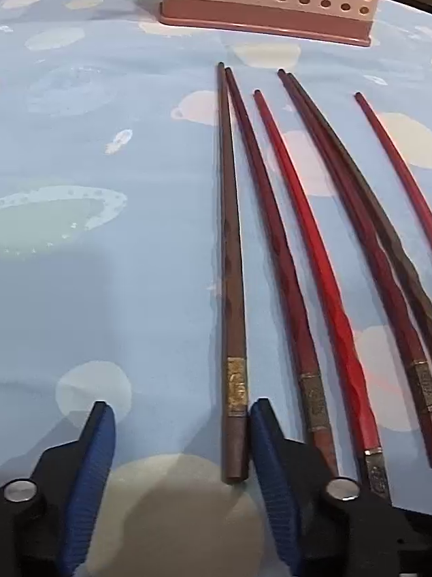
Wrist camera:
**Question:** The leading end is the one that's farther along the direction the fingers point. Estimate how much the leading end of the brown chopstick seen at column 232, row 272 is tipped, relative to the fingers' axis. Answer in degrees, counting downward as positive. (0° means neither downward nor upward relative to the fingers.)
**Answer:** -44

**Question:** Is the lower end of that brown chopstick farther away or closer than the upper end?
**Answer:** closer

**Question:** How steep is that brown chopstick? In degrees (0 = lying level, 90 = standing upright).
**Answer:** 0 degrees

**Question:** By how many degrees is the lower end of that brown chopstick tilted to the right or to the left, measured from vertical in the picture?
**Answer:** to the right by 2 degrees

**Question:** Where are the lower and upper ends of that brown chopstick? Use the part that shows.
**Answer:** column 235, row 482 and column 219, row 63

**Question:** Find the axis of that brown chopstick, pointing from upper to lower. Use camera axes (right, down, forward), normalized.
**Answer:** [0.01, 0.84, -0.54]

